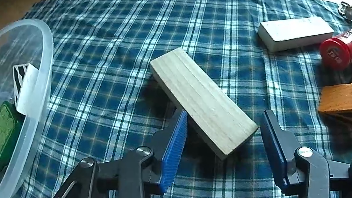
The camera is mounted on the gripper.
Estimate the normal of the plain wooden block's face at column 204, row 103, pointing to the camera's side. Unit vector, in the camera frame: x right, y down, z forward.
x=-0.08, y=-0.48, z=-0.87
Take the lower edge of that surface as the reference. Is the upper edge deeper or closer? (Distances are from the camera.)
deeper
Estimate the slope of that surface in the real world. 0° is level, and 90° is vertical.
2 deg
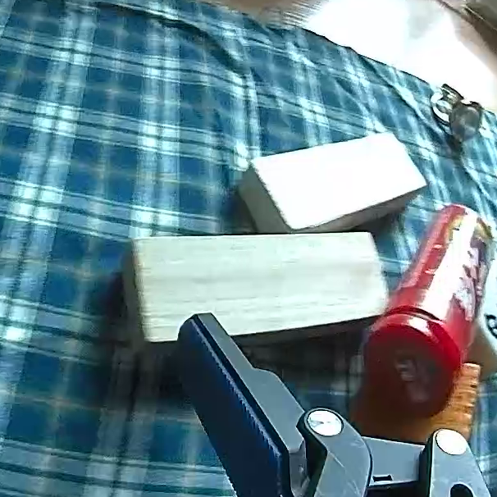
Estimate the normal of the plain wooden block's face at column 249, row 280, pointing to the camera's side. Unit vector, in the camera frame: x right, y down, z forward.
x=0.46, y=-0.46, z=-0.76
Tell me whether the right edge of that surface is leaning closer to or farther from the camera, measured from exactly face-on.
farther
